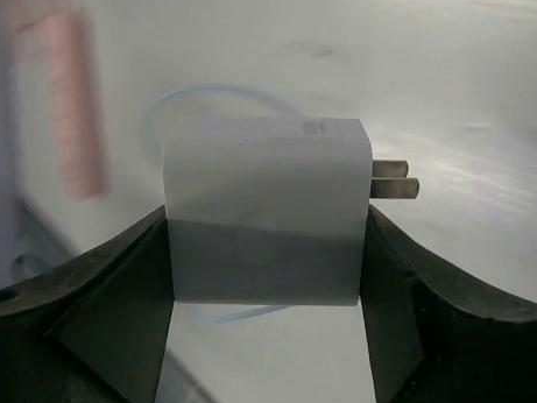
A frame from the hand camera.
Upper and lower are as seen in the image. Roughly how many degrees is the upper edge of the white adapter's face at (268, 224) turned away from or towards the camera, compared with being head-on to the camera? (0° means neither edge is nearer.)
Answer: 28° towards
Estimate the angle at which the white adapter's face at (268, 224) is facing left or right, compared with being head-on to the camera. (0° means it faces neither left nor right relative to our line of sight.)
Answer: 3° left
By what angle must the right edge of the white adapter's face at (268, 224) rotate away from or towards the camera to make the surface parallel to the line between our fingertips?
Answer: 0°
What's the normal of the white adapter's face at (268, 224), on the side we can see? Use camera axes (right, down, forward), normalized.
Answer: (-0.05, 0.43, -0.90)
